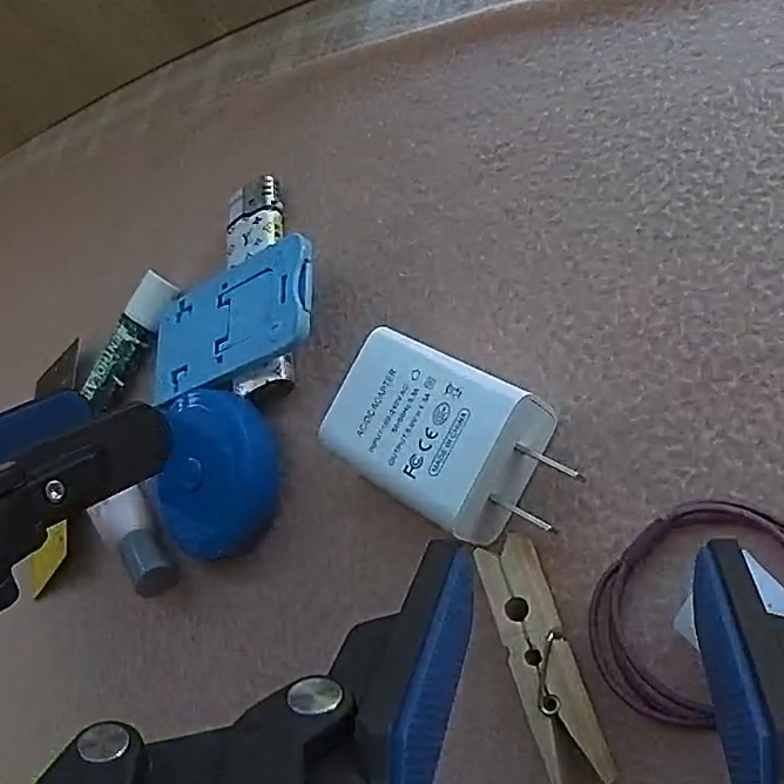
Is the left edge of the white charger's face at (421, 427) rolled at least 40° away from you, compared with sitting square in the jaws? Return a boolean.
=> false
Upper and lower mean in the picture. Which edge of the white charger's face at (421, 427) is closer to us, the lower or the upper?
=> the lower edge
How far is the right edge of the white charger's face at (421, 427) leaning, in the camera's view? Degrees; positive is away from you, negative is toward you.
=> -32
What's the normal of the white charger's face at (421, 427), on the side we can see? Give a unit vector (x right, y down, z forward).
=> x=-0.55, y=-0.30, z=-0.78
